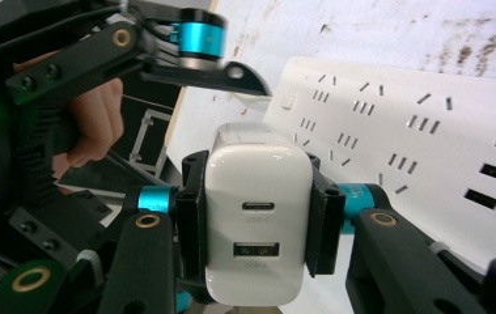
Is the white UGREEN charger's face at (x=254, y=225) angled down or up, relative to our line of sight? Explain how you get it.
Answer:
Normal (right, down, forward): [0.10, 0.22, -0.97]
Result: down
